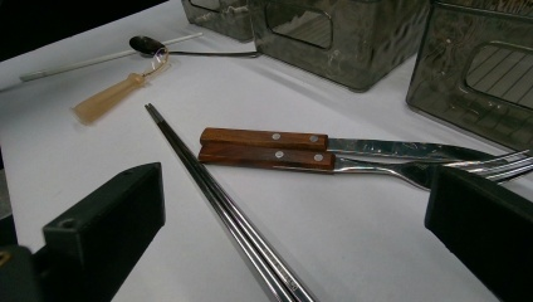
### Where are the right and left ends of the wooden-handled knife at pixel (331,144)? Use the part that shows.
(494,157) and (200,134)

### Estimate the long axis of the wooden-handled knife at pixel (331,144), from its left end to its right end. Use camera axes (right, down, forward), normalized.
(0.97, 0.08, -0.21)

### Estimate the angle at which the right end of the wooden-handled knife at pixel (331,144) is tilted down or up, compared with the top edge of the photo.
Down by 4 deg

